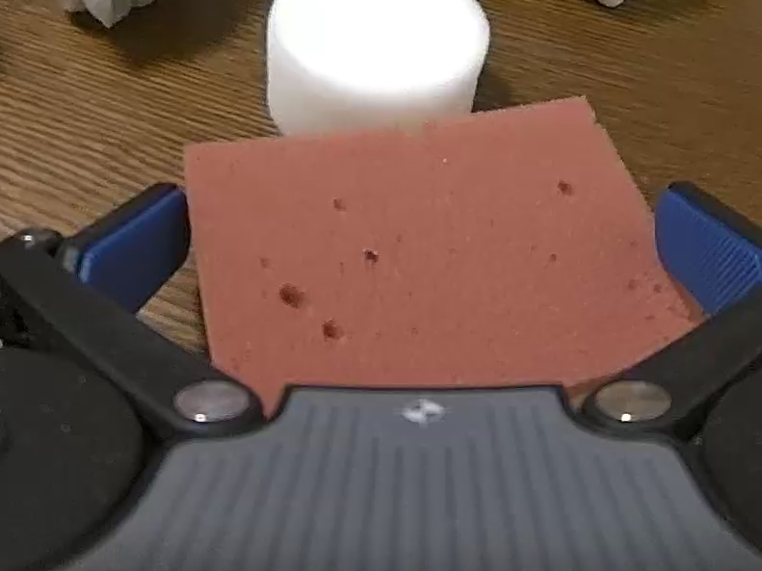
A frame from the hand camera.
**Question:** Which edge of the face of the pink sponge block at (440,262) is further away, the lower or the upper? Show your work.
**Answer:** Normal (right, down, forward): (0.05, -0.48, -0.88)
Result: Upper.

